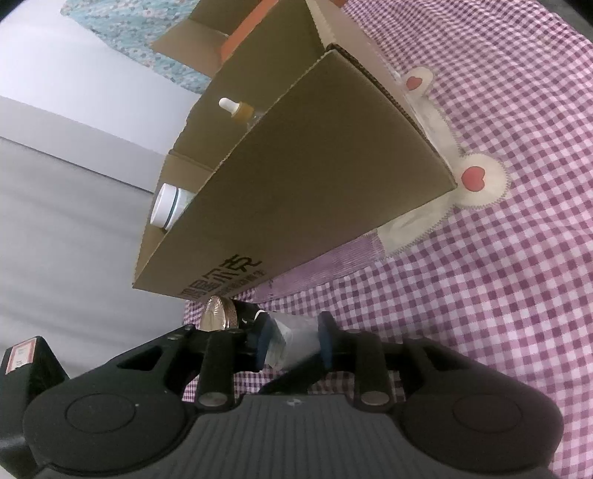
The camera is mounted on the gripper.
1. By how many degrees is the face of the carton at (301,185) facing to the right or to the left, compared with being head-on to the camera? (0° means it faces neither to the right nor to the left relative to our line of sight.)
To the right by 5 degrees
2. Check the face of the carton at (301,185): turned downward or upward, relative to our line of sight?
Downward
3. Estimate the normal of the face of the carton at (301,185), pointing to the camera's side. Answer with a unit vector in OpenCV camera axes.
(0.04, 0.88, -0.47)
